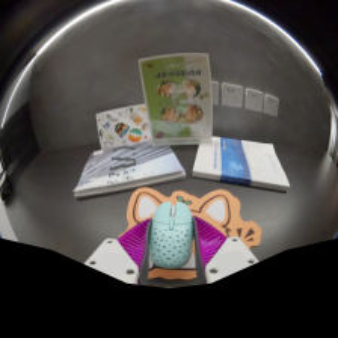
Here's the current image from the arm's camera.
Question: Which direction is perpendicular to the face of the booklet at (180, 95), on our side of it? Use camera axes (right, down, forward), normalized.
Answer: (-0.08, 0.60, -0.79)

